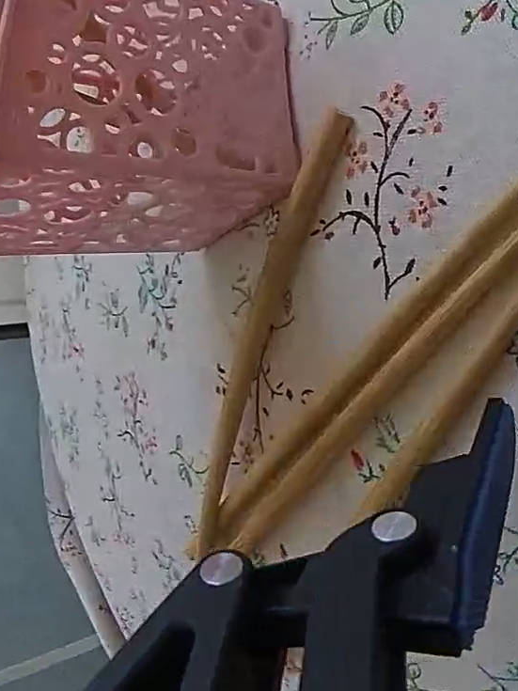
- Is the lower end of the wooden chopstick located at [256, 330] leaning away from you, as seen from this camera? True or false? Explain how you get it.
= Ends: lower [199, 557]; upper [343, 112]
Axis, upper to lower (right, down, forward): (-0.29, 0.82, 0.48)
Result: True
